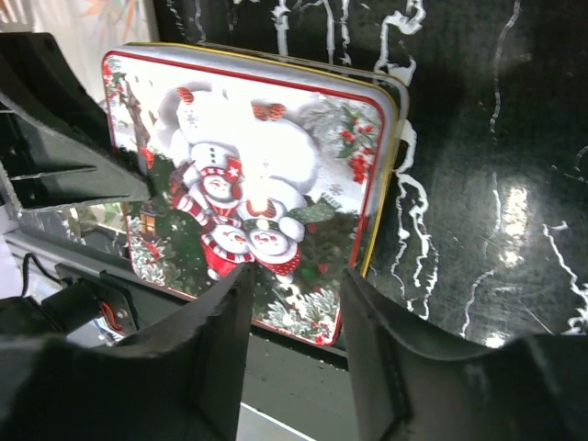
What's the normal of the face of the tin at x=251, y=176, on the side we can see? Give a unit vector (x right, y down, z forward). x=-0.41, y=0.42, z=-0.81
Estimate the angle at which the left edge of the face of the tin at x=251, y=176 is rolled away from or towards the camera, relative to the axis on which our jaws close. Away by 24 degrees
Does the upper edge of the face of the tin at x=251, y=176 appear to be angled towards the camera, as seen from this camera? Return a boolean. True
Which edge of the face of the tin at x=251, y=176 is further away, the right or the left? Left
